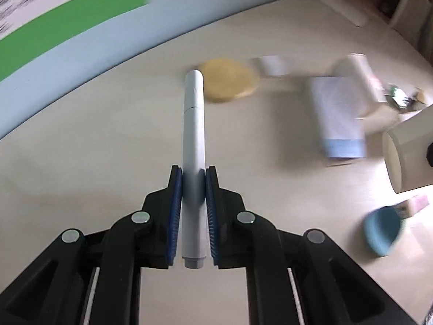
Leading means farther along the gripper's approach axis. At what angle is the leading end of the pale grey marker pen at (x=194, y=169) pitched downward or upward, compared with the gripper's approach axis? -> 45° up
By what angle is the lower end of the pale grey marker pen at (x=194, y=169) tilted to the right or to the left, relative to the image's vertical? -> 0°
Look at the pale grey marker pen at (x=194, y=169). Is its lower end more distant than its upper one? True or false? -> false
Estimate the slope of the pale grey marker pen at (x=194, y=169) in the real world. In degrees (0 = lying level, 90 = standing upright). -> 1°
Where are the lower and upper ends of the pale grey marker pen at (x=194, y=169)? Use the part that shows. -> (x=193, y=268) and (x=194, y=69)
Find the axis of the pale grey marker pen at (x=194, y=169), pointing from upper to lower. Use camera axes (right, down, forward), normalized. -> (0.04, 0.94, -0.34)
